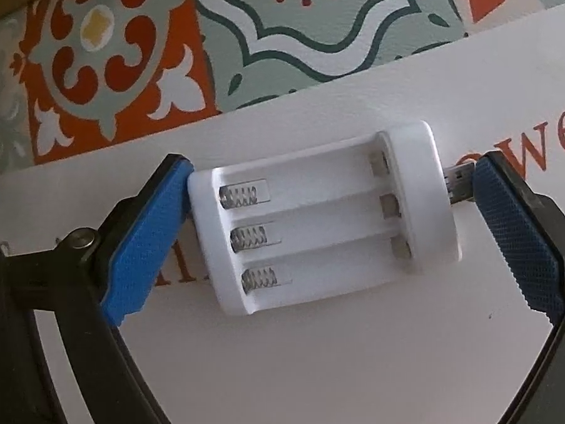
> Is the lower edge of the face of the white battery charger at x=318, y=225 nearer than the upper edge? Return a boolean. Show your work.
Normal (right, down, forward): (-0.12, 0.13, -0.98)
Result: False
